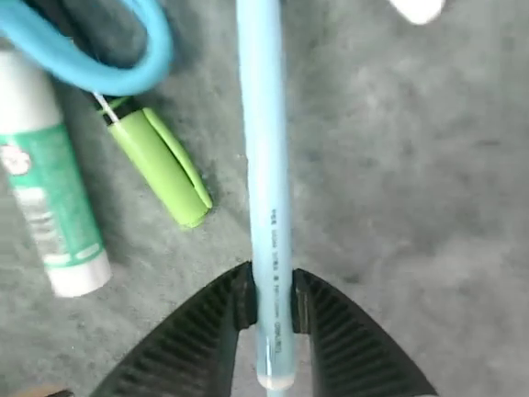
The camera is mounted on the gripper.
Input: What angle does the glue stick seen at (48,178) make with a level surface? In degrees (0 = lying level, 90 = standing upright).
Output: 0 deg.
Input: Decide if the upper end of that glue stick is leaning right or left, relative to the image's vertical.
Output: Left.
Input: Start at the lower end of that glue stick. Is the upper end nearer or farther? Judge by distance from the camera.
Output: Nearer.
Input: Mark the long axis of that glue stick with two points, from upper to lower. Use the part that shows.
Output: (14,49) and (80,295)
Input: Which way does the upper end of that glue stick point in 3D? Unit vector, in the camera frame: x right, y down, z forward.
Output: [-0.04, -0.92, -0.40]
